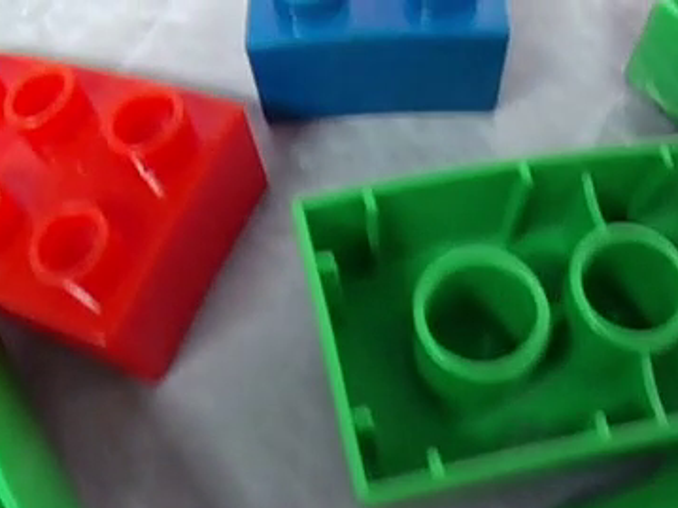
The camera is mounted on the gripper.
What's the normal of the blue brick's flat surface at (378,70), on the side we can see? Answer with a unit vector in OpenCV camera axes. x=0.03, y=0.92, z=-0.38
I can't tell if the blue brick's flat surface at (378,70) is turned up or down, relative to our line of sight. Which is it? Down
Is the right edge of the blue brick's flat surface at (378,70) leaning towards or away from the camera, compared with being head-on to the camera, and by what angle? 3 degrees away
